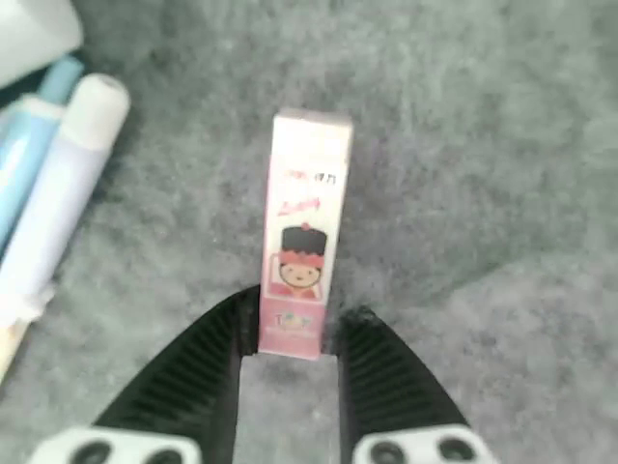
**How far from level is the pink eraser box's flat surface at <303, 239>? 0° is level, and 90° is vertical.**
5°

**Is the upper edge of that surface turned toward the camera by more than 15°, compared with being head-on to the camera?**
Yes

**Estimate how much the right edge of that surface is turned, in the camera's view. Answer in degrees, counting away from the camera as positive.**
-6

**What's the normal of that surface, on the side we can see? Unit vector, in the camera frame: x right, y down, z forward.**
[-0.09, 0.44, -0.89]

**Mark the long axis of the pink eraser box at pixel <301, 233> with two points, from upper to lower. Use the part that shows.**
<311, 111> and <291, 357>

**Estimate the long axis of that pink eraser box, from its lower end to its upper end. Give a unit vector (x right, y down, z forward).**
[0.08, -0.89, -0.45]

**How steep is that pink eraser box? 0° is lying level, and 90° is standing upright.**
2°

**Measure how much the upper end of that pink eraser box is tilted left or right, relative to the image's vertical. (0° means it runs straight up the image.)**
Right by 5°

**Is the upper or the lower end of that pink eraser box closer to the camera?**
The upper end

